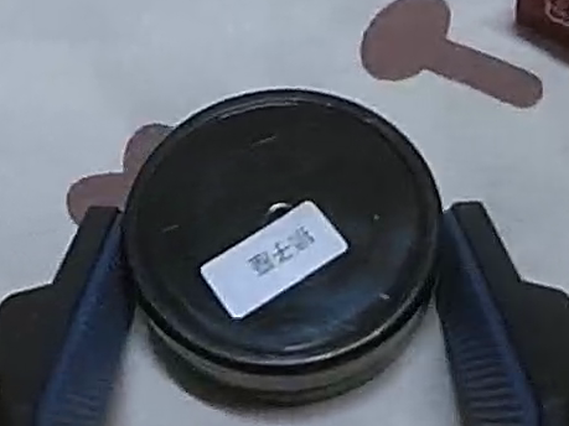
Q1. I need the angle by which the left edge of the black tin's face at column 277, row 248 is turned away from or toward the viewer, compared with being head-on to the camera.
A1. Away from the viewer by 3 deg

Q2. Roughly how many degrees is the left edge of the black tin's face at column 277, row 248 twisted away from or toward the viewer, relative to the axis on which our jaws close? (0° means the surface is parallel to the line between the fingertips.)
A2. Away from the viewer by 3 deg

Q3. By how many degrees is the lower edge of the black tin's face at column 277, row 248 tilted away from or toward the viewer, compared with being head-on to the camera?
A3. Toward the viewer by 20 deg

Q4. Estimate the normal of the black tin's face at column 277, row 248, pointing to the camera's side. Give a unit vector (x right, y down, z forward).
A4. x=-0.03, y=-0.39, z=-0.92

